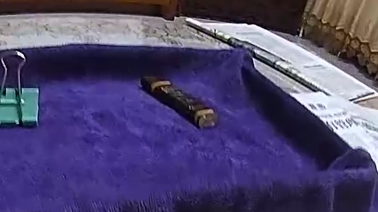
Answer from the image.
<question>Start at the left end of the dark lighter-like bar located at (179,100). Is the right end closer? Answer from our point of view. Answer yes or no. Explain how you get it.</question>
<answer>Ends: right (216,124); left (142,78)
Axis, left to right (right, down, forward): [0.69, 0.45, -0.57]
Result: yes</answer>
